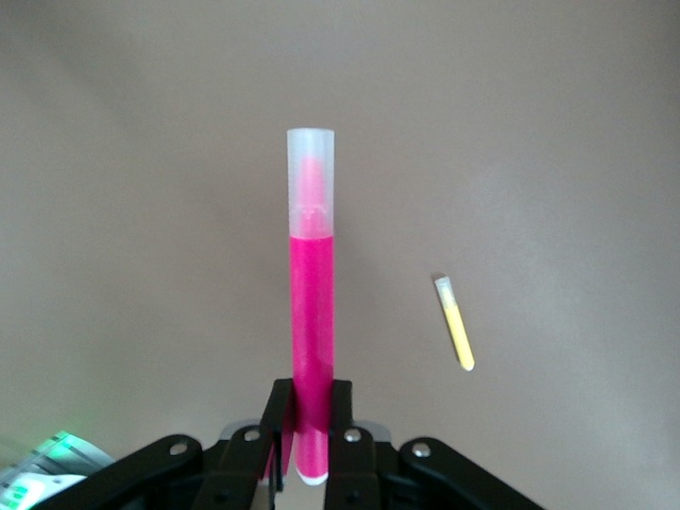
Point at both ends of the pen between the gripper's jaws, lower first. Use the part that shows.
column 314, row 485 and column 309, row 129
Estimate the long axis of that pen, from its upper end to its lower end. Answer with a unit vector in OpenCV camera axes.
(0.00, 0.98, 0.18)
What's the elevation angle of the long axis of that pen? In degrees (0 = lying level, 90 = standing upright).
14°.
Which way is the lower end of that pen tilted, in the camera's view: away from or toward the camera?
Away.
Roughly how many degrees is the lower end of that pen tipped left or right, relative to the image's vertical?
Right by 1°.
